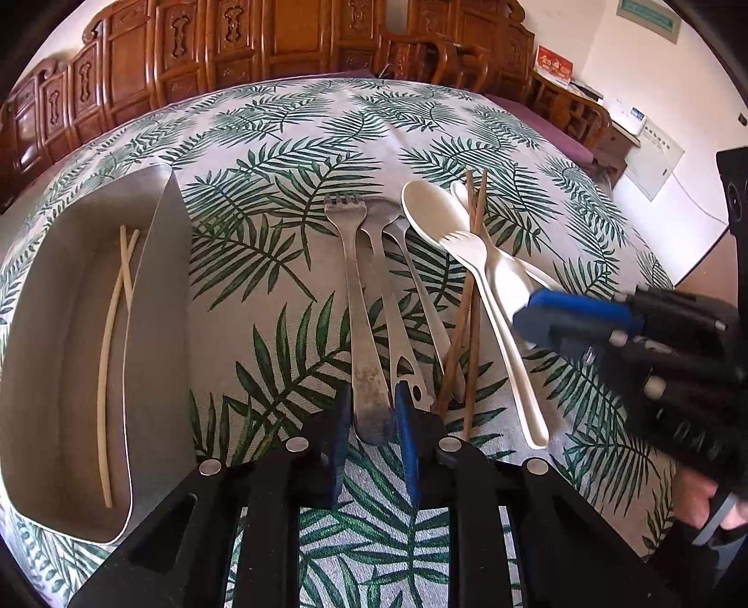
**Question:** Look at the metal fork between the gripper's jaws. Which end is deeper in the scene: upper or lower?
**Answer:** upper

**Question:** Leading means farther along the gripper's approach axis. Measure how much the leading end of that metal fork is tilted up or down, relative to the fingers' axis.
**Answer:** up by 45 degrees

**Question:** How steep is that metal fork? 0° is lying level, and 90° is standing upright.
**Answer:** 0 degrees

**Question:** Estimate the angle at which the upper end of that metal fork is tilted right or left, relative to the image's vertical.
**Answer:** left by 9 degrees

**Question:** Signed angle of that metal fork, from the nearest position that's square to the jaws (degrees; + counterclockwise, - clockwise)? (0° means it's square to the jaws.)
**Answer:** 12

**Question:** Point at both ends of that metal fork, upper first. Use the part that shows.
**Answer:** (341, 192) and (379, 445)

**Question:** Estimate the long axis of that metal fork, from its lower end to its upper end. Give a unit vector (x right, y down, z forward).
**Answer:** [-0.16, -0.84, 0.52]

